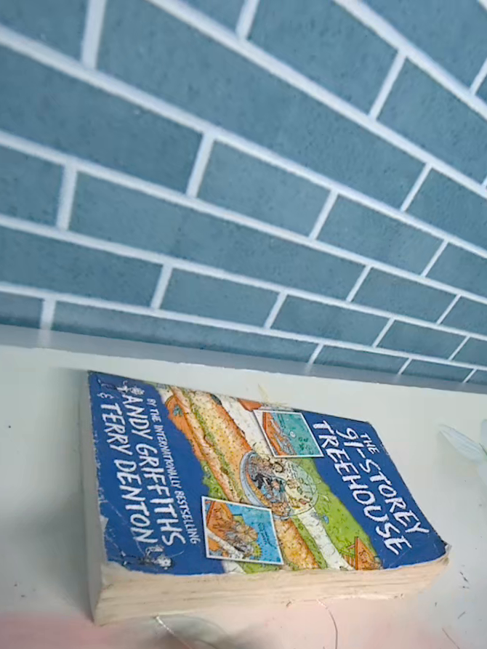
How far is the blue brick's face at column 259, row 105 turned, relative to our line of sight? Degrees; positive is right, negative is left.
20
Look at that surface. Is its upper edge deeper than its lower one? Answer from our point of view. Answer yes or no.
no
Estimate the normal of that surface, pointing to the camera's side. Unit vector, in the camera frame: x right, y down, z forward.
[0.30, 0.66, -0.69]
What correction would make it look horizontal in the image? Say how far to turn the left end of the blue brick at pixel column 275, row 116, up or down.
turn it down by 27°
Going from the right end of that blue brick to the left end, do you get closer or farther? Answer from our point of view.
closer
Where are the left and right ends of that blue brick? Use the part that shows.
column 102, row 26 and column 413, row 188
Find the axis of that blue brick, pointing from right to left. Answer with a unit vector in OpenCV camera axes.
[-0.87, -0.11, -0.48]
